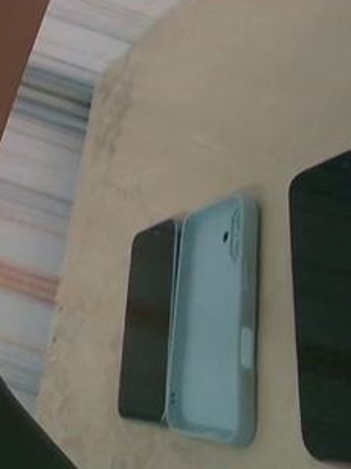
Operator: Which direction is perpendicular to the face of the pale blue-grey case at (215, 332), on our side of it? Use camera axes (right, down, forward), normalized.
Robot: (-0.85, -0.27, -0.46)
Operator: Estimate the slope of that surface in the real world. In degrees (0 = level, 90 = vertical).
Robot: 1 deg
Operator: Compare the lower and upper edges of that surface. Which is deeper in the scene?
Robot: Upper
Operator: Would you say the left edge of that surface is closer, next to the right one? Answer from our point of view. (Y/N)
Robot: N
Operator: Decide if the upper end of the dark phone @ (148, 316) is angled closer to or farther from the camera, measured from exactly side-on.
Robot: Farther
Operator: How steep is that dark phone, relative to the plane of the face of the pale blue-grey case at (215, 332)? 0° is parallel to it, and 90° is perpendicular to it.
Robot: 1 deg
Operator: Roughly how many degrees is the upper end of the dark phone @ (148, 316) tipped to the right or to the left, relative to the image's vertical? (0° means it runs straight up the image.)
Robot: Right by 4 deg
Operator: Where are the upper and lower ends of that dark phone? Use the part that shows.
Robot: (156, 218) and (140, 422)
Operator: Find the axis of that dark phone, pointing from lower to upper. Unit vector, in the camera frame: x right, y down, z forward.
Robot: (0.09, -0.94, 0.32)
